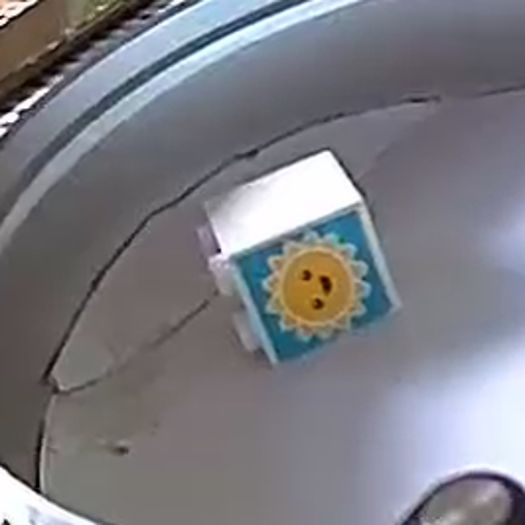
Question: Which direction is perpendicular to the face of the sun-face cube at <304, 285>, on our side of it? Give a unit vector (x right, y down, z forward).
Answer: [0.21, 0.43, -0.88]

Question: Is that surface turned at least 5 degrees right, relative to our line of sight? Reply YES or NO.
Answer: YES

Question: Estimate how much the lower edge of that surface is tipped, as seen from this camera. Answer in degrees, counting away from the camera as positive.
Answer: 27

